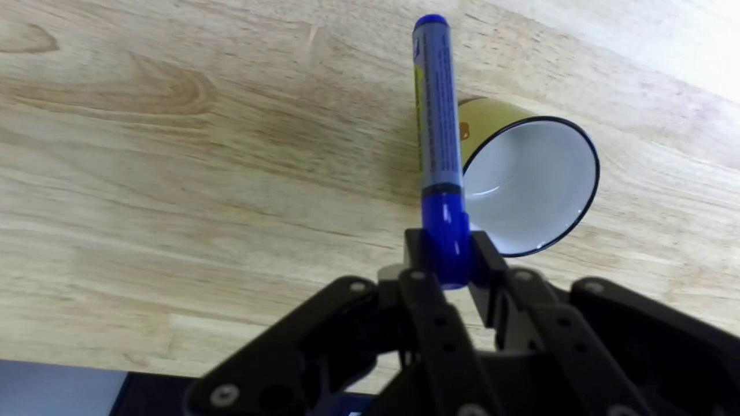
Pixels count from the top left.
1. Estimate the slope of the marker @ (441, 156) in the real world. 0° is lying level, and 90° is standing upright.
42°
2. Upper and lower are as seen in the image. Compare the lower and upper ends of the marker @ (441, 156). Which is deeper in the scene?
upper
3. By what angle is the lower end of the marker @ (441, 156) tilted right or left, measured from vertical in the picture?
right by 5°
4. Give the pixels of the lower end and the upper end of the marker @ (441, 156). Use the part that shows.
(452, 288) and (428, 14)
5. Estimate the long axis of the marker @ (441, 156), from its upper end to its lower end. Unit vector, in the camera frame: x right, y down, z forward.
[0.04, 0.96, -0.29]
